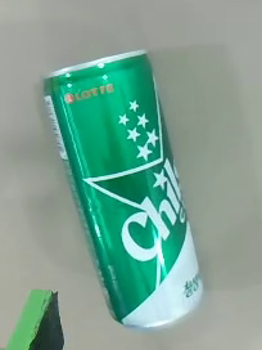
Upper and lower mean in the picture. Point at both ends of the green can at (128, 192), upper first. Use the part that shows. (93, 60) and (166, 324)
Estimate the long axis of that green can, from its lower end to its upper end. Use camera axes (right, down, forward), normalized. x=-0.25, y=-0.94, z=-0.23
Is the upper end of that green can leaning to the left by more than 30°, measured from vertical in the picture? no
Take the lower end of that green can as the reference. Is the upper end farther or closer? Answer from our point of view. closer
